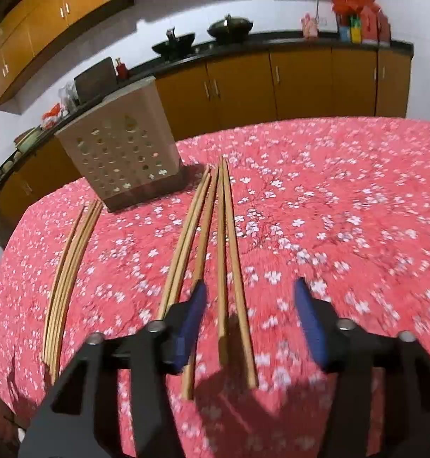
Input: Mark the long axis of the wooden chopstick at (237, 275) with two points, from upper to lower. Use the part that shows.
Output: (224, 159) and (253, 388)
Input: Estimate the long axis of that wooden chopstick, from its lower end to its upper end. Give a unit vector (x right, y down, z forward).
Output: (-0.03, -0.74, 0.67)
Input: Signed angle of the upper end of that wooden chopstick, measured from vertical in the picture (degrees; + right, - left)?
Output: -7
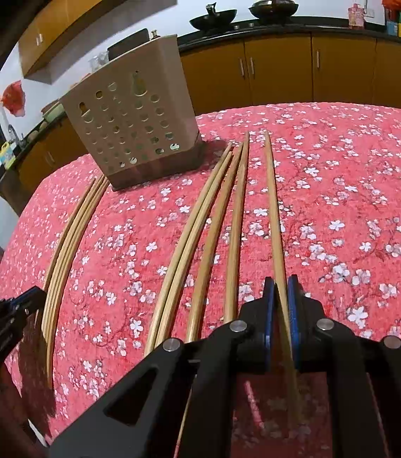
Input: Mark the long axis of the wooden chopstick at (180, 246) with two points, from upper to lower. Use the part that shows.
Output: (231, 141) and (146, 356)
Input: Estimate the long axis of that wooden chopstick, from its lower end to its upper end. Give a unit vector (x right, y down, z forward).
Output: (0.33, -0.81, 0.49)
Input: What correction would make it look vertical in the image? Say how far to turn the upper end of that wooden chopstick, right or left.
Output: turn it left by 21 degrees
